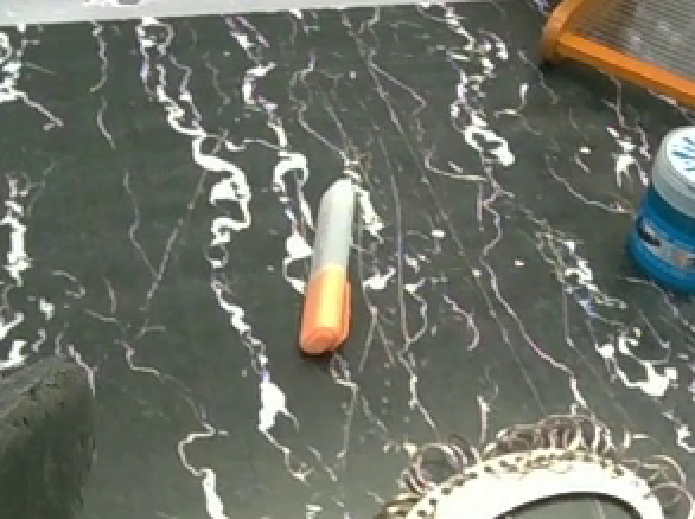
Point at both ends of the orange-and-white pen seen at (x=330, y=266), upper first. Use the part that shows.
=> (x=338, y=178) and (x=322, y=355)
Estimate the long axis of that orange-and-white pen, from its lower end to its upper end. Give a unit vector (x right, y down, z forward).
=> [0.05, -0.66, 0.75]
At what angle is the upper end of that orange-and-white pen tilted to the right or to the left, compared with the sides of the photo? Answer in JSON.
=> {"direction": "right", "degrees": 5}
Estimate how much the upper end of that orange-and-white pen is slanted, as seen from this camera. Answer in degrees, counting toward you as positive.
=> -48
